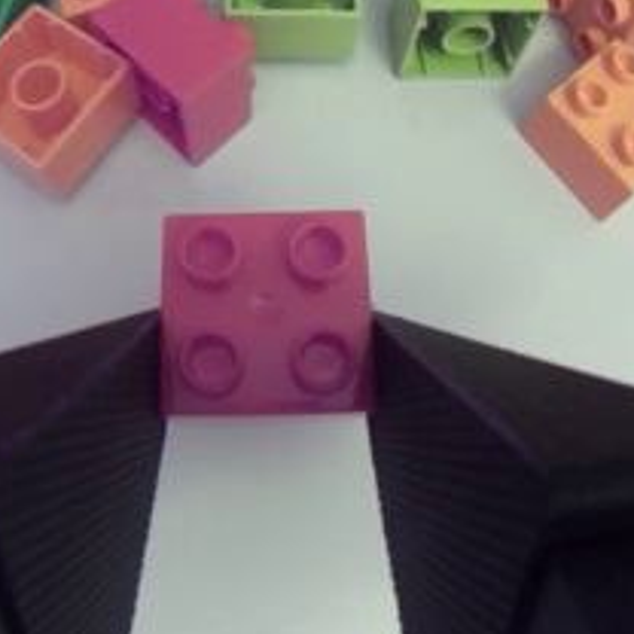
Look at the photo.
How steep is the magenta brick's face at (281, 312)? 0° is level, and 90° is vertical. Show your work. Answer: Normal (right, down, forward): [0.06, -0.04, -1.00]
Up: [0.08, -0.21, -0.98]
Result: 10°
